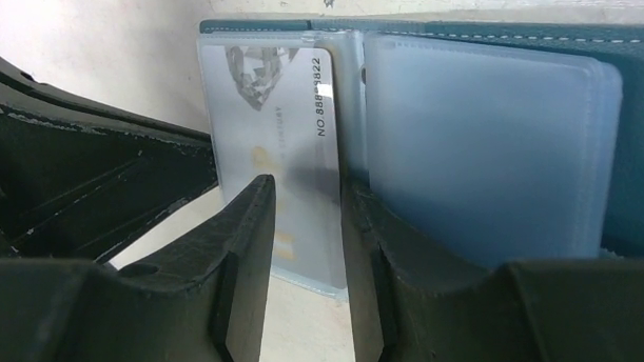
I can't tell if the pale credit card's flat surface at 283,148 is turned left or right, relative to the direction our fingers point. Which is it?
Left.
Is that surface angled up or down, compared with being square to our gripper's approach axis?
Up.
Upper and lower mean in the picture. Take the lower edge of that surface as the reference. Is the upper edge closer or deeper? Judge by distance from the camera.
Closer.
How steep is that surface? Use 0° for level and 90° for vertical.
7°.
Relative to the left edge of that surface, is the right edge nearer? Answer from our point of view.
Yes.
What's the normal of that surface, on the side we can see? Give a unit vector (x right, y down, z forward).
x=-0.58, y=0.40, z=-0.71
